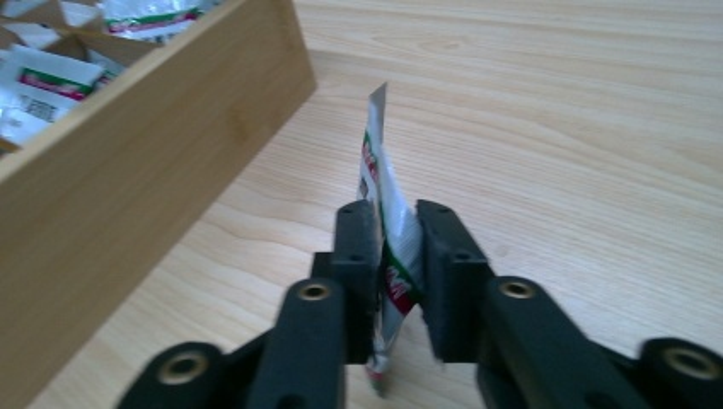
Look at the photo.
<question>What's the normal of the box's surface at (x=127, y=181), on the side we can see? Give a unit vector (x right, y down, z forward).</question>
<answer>[0.87, 0.29, -0.40]</answer>
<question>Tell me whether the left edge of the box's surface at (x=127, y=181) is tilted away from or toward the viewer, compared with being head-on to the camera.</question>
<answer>toward</answer>
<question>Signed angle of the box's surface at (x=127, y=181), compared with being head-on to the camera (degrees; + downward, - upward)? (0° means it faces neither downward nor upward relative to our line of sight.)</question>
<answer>17</answer>
